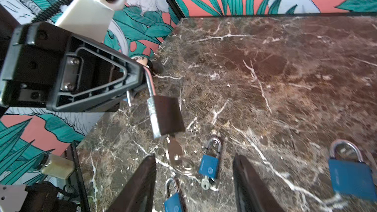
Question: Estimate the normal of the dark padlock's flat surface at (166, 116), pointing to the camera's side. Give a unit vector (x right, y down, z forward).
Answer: x=0.60, y=-0.36, z=-0.72

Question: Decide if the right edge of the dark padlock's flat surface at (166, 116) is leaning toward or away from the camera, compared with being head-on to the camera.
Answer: Away from the camera

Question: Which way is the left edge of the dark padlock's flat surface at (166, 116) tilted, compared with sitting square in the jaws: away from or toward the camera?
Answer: Toward the camera

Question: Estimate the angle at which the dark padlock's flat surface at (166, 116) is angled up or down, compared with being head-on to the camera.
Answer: Up by 21°

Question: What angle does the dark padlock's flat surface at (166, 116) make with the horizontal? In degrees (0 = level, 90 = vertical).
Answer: 68°

